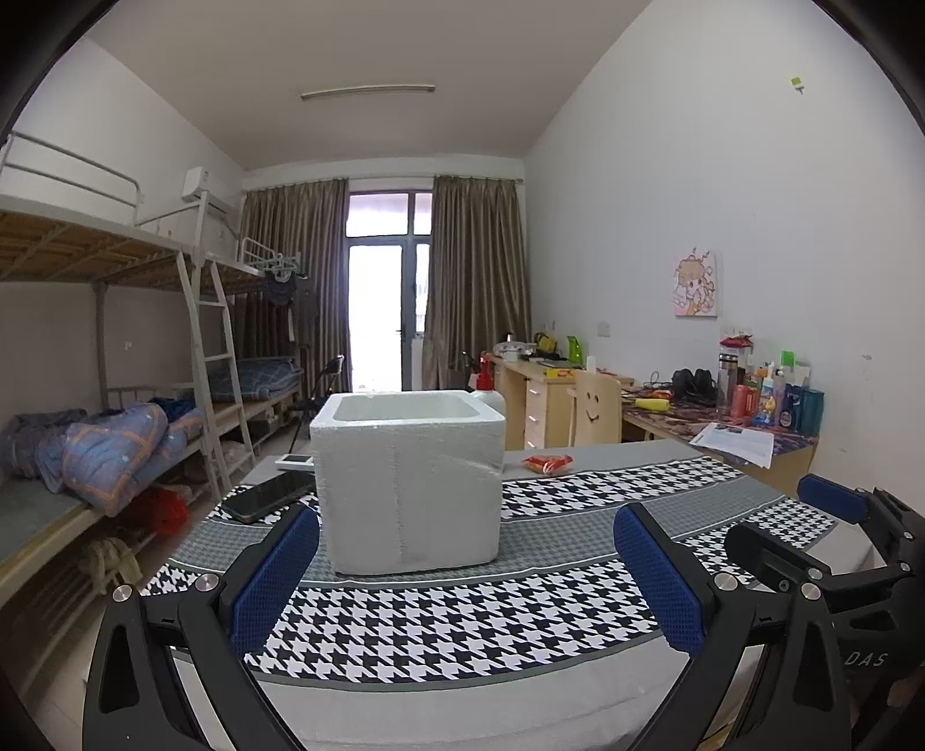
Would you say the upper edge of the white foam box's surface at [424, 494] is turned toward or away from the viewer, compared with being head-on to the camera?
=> toward
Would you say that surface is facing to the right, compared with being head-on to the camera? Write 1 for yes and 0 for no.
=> 1
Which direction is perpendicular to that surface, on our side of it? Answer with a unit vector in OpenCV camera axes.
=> (0.26, 0.11, -0.96)
